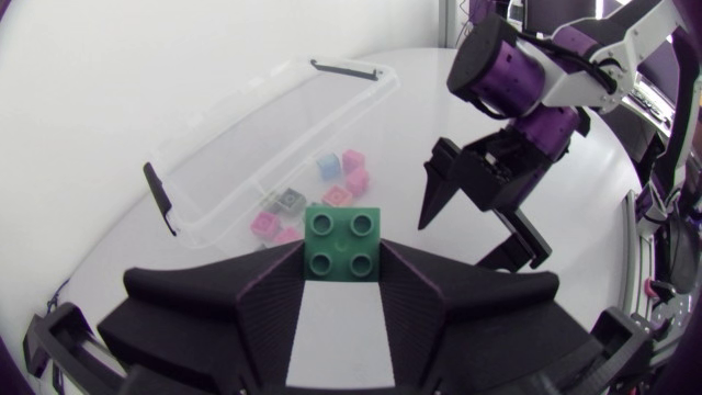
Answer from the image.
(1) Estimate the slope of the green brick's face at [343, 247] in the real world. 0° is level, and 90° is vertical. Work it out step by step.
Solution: Normal (right, down, forward): [0.02, -0.11, -0.99]
Up: [-0.10, -0.62, -0.78]
Result: 33°
